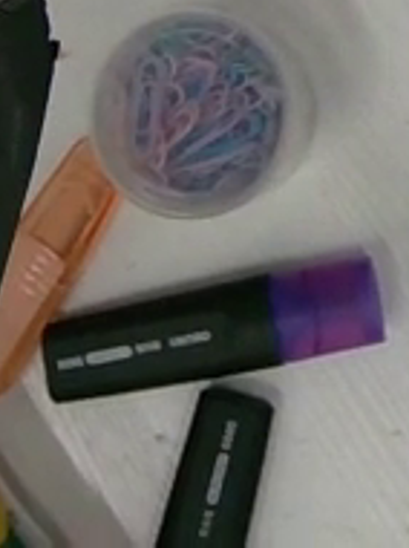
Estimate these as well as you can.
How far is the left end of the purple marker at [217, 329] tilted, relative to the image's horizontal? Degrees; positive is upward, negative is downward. -13
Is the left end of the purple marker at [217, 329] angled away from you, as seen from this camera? Yes
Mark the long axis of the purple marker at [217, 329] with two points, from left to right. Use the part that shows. [44, 367] and [380, 292]
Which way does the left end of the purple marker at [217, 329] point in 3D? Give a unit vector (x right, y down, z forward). (-0.95, 0.18, 0.26)
